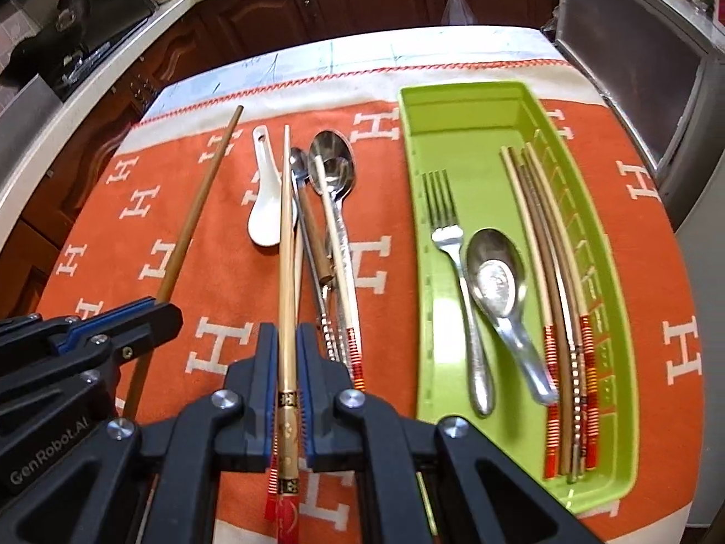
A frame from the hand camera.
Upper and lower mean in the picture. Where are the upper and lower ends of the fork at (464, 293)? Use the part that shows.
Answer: (428, 171) and (484, 417)
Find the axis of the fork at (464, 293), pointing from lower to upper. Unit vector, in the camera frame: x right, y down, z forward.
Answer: x=-0.10, y=-0.88, z=0.46
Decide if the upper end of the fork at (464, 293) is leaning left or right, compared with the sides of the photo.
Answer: Left
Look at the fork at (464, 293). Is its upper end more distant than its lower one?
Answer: Yes
